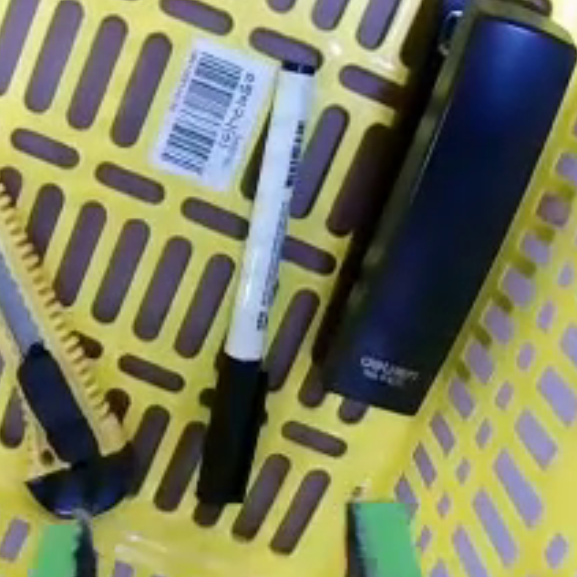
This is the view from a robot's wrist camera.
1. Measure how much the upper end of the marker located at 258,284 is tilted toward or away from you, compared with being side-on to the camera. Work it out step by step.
Ends: upper 294,64; lower 219,504
Axis, lower to upper (right, down, forward): (0.17, -0.95, -0.26)
Result: 16 deg toward
